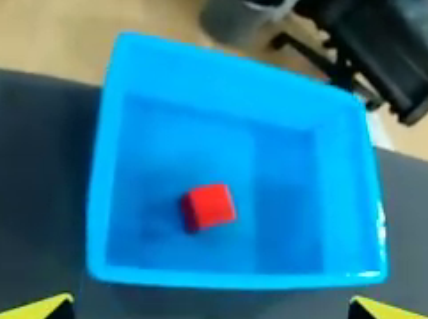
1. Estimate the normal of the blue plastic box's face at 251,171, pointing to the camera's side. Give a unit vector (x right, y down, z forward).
(0.41, -0.33, -0.85)
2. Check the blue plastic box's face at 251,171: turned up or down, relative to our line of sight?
up
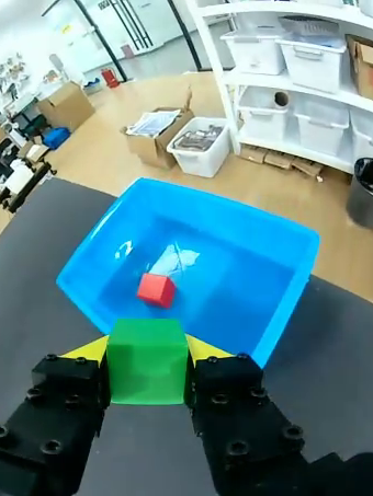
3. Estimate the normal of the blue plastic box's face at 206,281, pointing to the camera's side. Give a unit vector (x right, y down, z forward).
(-0.29, -0.48, -0.83)
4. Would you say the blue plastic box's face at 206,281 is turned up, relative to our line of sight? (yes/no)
yes
